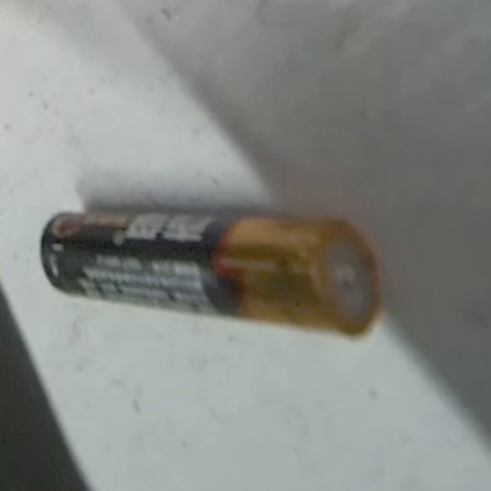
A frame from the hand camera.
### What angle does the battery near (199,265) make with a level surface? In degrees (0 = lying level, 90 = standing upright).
1 deg

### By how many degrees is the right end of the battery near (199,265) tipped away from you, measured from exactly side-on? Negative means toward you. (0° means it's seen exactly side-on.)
-39

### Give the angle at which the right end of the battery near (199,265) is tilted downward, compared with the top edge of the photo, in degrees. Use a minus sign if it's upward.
8

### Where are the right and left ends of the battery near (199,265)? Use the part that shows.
(379,288) and (40,243)

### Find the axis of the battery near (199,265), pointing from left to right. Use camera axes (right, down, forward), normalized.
(0.81, 0.00, -0.58)

